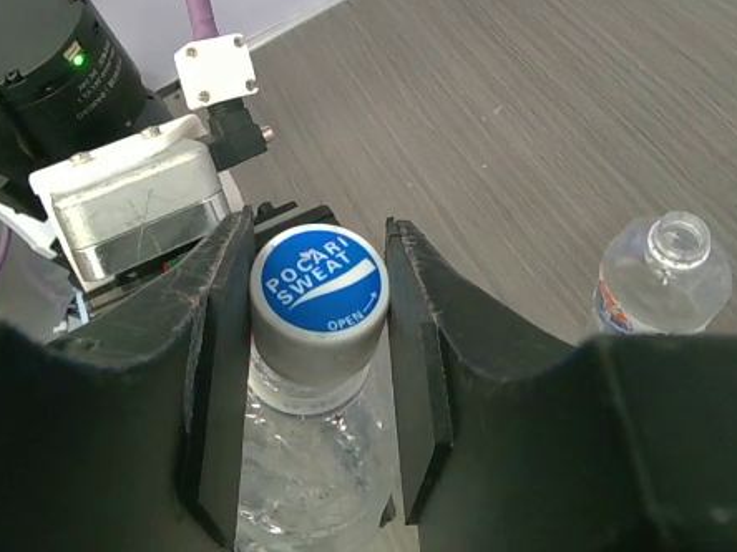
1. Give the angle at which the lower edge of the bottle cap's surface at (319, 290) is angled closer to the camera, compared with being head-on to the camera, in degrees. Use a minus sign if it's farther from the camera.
33
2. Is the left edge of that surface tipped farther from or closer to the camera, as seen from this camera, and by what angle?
Closer by 6 degrees
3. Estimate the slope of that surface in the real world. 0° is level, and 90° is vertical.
23 degrees
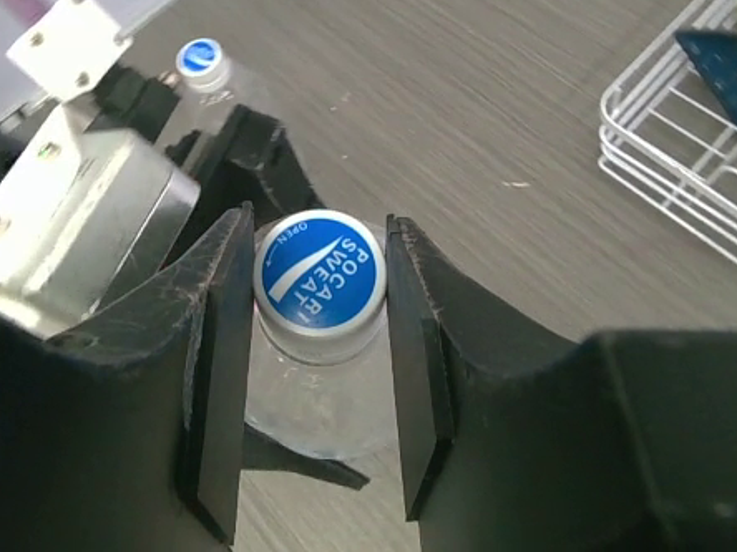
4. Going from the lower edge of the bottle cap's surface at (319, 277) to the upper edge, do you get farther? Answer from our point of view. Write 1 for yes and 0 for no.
1
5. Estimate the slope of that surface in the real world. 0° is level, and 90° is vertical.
10 degrees
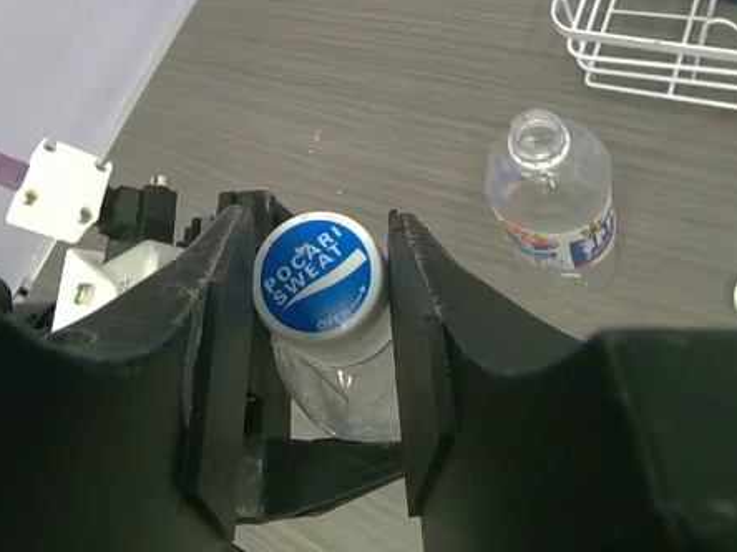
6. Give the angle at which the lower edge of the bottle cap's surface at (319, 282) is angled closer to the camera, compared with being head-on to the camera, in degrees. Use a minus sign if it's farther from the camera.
12
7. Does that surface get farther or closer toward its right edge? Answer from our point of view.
Closer
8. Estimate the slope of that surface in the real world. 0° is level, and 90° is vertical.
13 degrees
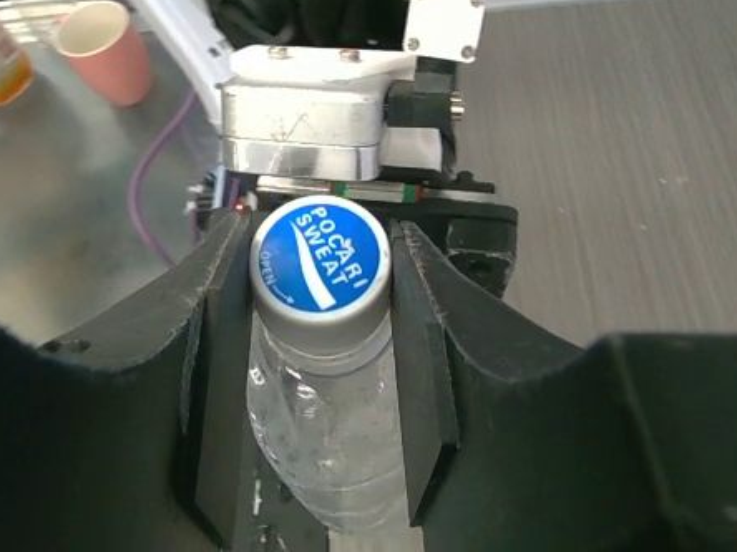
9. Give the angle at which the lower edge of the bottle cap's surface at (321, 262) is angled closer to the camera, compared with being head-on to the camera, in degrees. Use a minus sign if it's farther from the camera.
23
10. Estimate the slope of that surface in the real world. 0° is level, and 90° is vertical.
7 degrees
